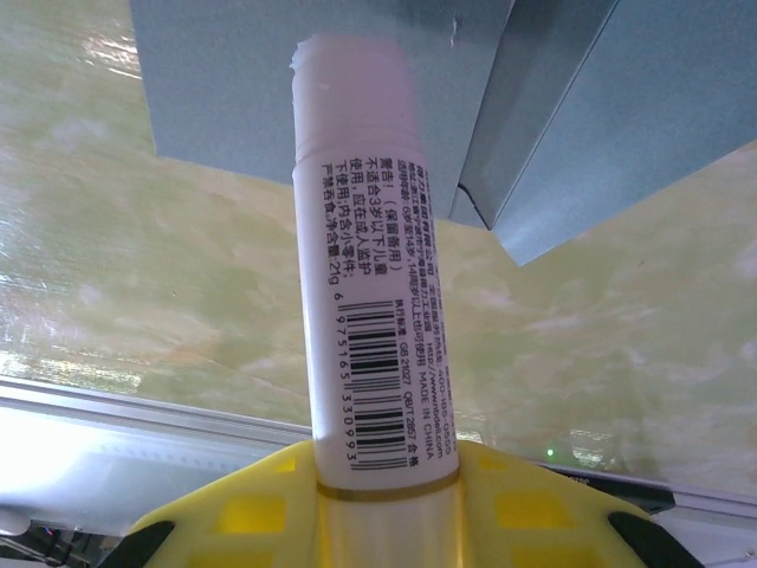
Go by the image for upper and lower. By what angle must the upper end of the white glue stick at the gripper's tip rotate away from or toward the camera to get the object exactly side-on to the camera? Turn it 8° toward the camera
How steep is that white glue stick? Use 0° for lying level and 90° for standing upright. 53°
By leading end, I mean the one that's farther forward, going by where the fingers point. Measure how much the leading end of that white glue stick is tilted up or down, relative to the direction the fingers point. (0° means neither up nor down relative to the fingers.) 61° up
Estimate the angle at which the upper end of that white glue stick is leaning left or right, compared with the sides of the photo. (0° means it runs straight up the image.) 6° left
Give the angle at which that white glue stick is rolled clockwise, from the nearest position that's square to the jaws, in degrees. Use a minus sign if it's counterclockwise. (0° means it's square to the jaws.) -5
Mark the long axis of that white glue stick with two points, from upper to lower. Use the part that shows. (348, 33) and (395, 497)
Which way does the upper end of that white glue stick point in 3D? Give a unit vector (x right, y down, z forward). (-0.10, -0.99, 0.08)
